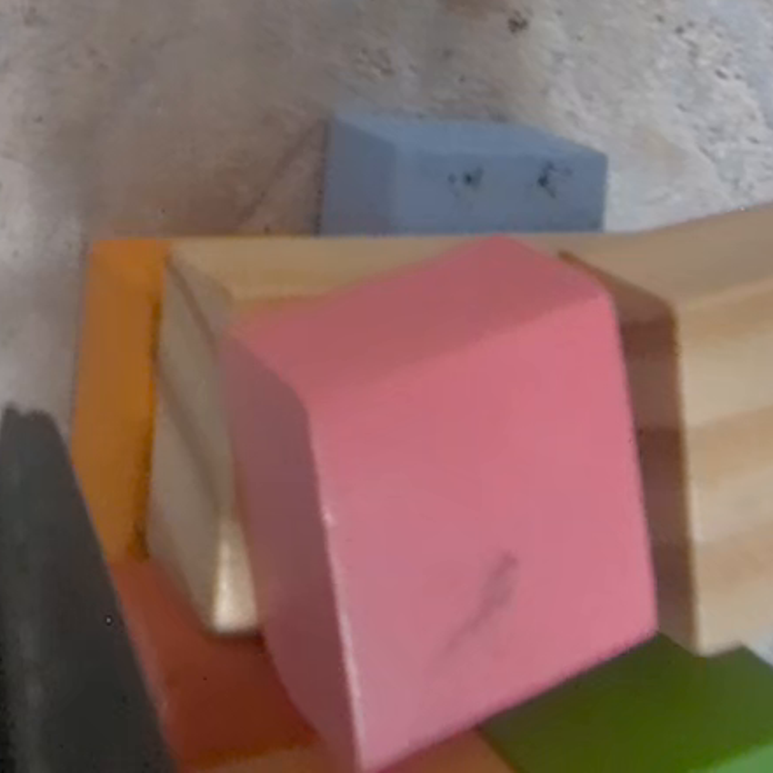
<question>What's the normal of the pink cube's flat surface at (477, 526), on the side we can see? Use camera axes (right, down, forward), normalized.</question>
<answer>x=0.53, y=0.35, z=-0.77</answer>
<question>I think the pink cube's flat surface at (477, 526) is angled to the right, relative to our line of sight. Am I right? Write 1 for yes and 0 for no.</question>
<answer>1</answer>
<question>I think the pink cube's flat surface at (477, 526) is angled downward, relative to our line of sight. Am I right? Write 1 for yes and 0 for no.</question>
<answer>1</answer>
